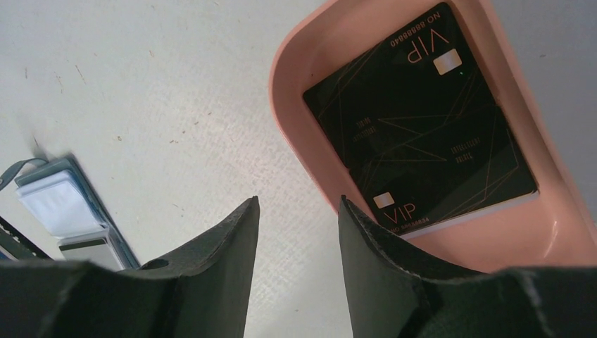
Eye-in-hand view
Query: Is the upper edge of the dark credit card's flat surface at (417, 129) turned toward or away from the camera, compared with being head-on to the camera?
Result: toward
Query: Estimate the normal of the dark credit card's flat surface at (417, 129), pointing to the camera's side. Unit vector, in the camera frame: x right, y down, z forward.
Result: x=-0.28, y=0.40, z=-0.87
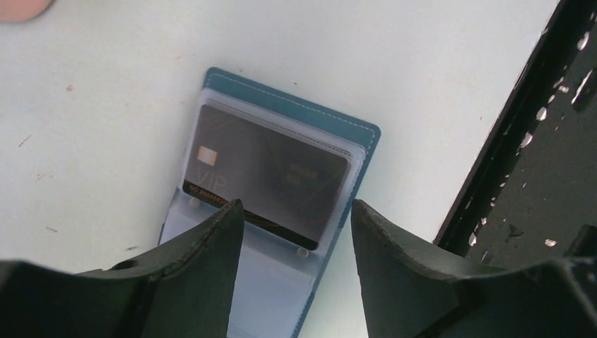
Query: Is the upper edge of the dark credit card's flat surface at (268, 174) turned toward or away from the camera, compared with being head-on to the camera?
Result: toward
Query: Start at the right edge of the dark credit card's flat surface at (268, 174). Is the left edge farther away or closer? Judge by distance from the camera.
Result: farther away
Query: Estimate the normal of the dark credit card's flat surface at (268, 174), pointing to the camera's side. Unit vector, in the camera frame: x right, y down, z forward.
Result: x=-0.26, y=0.14, z=-0.95
